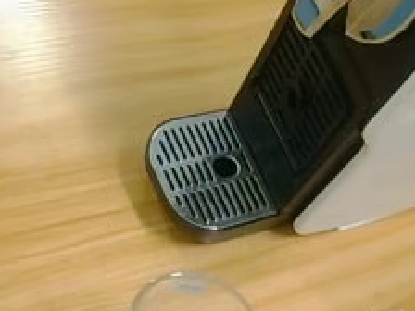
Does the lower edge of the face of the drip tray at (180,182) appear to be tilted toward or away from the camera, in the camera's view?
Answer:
toward the camera
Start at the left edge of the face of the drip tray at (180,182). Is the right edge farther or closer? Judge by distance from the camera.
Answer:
farther
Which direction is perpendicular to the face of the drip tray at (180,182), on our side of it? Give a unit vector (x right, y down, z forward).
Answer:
[0.37, -0.56, -0.75]
